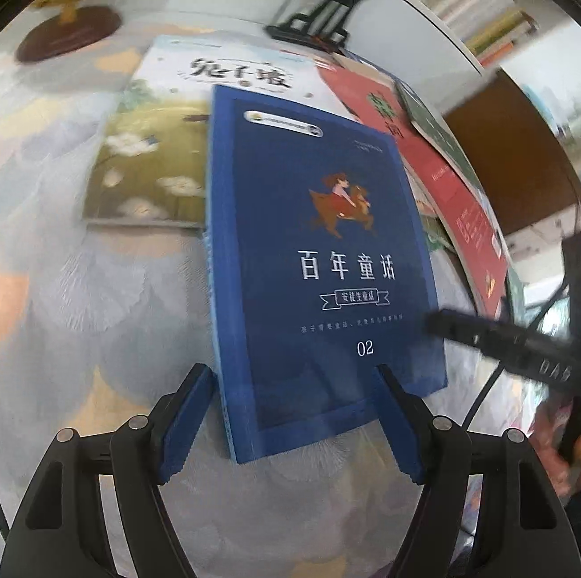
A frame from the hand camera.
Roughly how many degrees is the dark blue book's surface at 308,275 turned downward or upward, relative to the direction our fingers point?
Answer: 28° up
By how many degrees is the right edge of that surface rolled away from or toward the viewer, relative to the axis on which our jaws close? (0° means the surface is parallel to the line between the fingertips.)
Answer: 25° away
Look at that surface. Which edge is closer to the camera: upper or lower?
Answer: lower
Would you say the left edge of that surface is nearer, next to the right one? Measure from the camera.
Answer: yep
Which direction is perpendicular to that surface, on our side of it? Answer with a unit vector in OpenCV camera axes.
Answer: [0.44, -0.22, -0.87]
